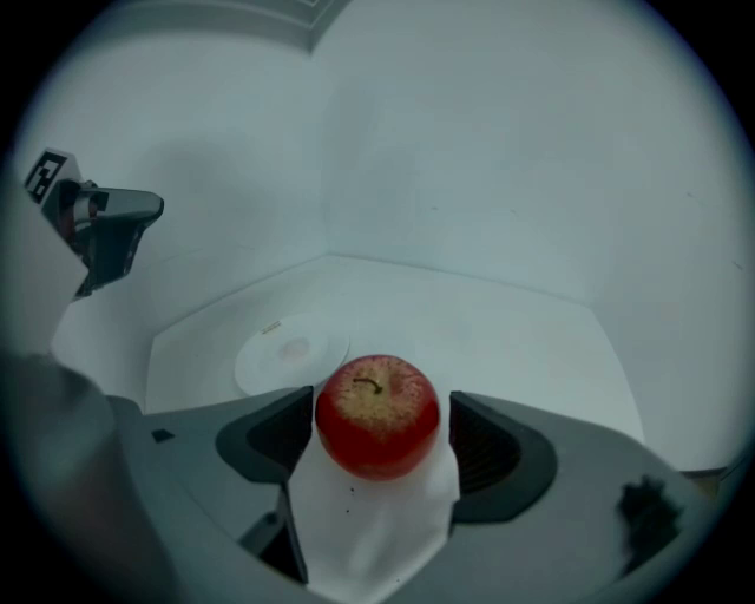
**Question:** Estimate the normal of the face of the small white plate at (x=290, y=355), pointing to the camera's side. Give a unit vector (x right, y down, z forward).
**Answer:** [-0.02, -0.84, -0.54]

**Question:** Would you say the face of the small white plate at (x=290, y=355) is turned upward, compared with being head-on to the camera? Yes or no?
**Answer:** Yes.

